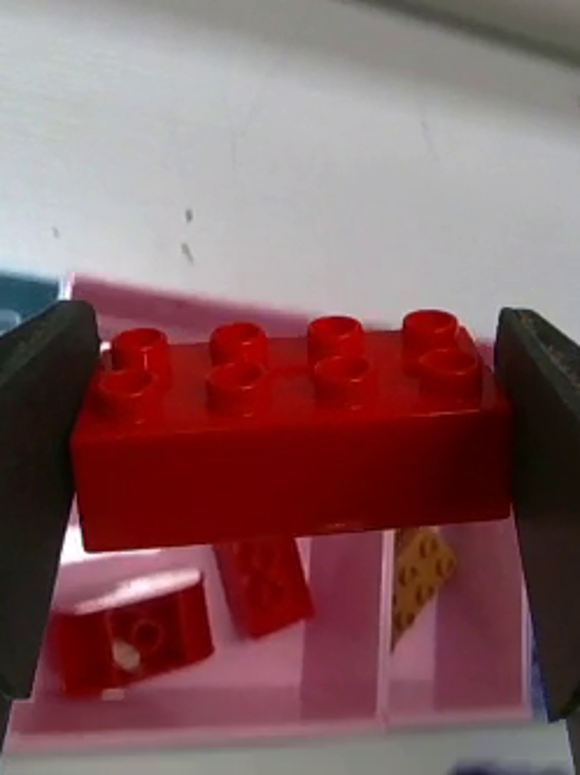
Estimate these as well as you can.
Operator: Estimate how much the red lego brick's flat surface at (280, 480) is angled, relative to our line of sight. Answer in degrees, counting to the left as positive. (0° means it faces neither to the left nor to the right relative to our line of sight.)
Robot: -2
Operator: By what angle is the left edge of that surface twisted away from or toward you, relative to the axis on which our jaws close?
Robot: toward me by 5 deg
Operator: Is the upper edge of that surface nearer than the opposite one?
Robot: yes
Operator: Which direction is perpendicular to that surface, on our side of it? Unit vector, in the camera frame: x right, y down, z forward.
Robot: (0.03, 0.43, -0.90)
